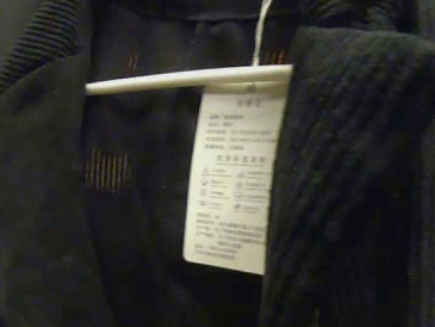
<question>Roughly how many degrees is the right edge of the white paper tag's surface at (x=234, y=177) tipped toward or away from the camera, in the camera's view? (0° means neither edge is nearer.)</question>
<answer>toward by 25°</answer>
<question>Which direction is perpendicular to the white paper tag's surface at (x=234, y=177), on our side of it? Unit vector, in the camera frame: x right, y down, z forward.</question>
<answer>x=-0.46, y=-0.03, z=-0.89</answer>
